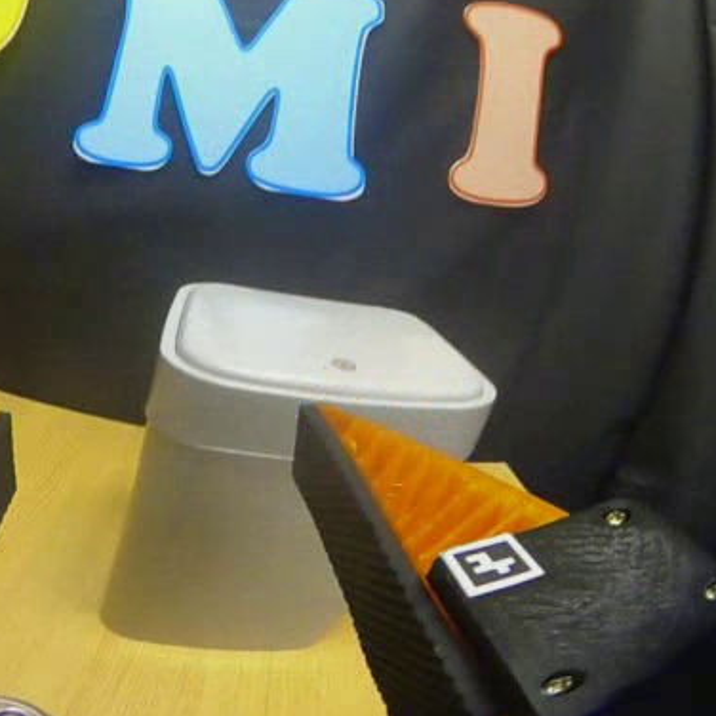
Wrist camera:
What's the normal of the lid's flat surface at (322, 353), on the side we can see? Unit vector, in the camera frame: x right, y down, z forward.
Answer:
[0.25, -0.91, -0.34]
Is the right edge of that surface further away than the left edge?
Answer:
Yes.
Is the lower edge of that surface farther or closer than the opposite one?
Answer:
Closer.
